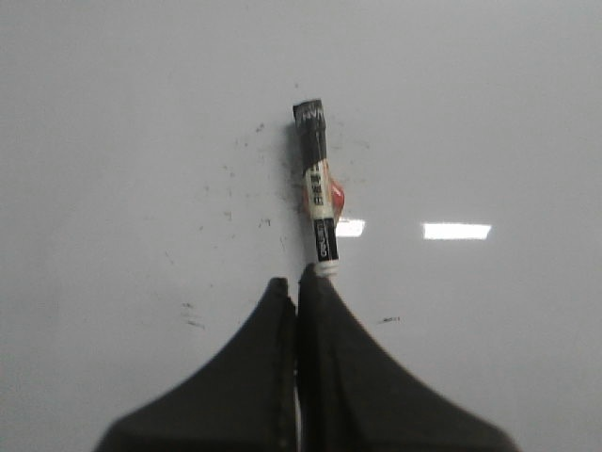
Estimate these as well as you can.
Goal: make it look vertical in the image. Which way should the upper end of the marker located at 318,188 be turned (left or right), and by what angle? Turn it right by 8 degrees
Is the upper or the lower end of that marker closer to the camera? Upper
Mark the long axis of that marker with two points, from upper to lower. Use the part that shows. 306,100 and 330,275
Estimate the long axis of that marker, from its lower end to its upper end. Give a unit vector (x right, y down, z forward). x=-0.14, y=-0.96, z=-0.25
